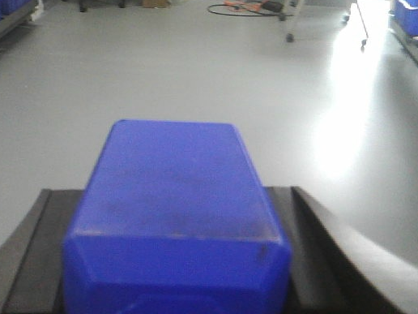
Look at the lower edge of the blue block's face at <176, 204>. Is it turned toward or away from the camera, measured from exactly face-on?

toward

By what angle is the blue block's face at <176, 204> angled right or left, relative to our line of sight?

1 degree right

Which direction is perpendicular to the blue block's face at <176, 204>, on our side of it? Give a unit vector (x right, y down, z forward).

[0.04, -0.86, -0.50]

